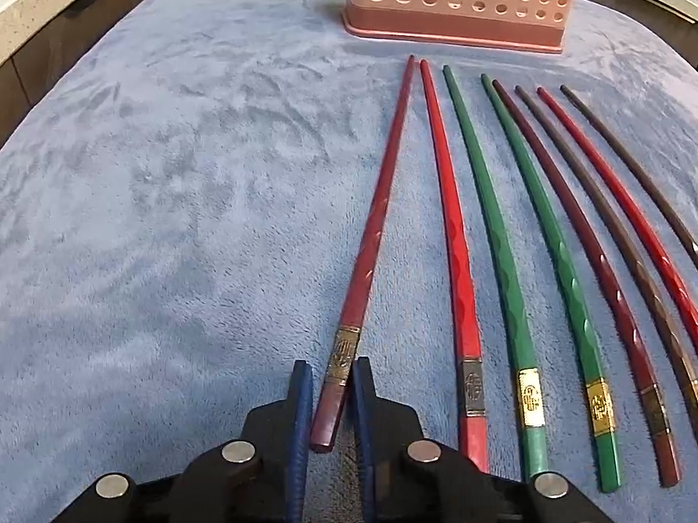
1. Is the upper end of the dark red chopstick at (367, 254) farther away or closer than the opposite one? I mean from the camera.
Farther away.
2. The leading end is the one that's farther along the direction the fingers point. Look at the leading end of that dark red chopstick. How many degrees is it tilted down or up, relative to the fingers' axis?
39° up.
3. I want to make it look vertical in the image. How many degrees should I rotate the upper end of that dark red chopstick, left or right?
Turn it 14° left.
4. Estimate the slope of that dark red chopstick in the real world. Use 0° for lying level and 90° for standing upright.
0°.
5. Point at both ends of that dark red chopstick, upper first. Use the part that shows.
(412, 56) and (316, 451)
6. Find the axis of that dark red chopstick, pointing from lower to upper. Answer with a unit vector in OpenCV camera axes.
(0.21, -0.78, 0.59)
